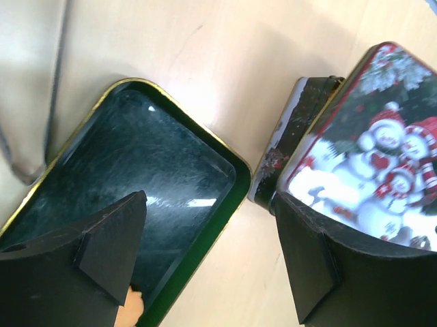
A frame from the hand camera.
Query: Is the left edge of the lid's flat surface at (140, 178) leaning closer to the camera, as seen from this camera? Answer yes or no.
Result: yes
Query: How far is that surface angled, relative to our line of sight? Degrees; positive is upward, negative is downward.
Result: -19
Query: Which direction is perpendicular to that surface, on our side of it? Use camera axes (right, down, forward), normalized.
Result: (0.49, 0.26, -0.83)
